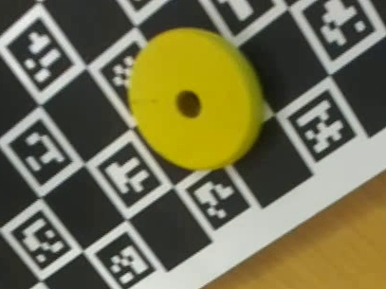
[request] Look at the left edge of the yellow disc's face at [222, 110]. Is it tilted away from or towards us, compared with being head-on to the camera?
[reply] away
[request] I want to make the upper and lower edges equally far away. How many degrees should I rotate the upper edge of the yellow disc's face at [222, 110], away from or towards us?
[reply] turn it 3° away from us
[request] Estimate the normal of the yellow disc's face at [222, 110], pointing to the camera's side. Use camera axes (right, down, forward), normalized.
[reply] [-0.40, 0.09, -0.91]
